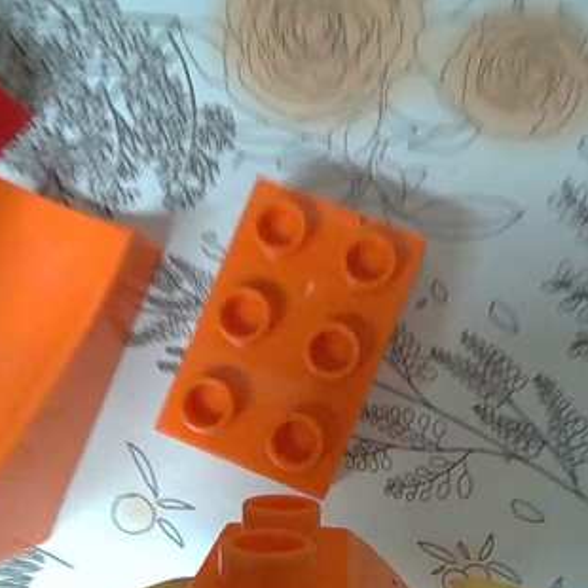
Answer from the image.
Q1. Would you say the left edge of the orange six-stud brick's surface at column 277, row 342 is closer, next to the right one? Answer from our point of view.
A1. no

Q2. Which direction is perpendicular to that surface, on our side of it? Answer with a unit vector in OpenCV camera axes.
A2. x=-0.13, y=-0.14, z=-0.98

